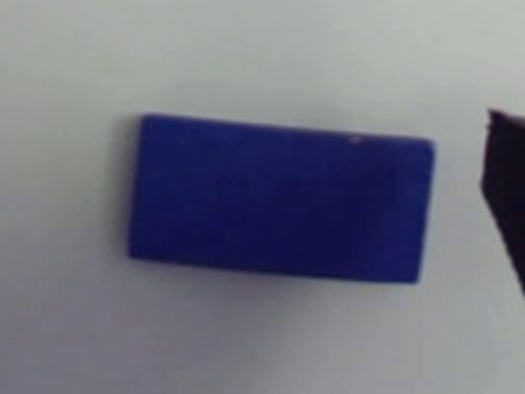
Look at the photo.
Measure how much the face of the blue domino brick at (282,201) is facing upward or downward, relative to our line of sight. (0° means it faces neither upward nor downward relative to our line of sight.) down by 11 degrees
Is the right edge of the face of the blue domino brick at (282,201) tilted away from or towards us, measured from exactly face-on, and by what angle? away by 2 degrees
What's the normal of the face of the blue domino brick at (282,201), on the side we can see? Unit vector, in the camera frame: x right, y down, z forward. x=0.01, y=0.19, z=-0.98
